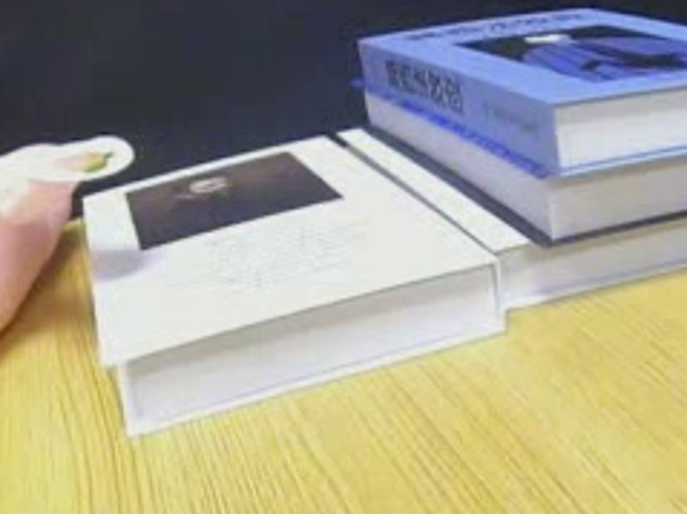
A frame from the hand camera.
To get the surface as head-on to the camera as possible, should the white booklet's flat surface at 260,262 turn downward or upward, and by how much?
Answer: turn it downward by 66°
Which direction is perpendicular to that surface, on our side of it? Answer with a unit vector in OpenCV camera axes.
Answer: [-0.18, -0.89, -0.41]
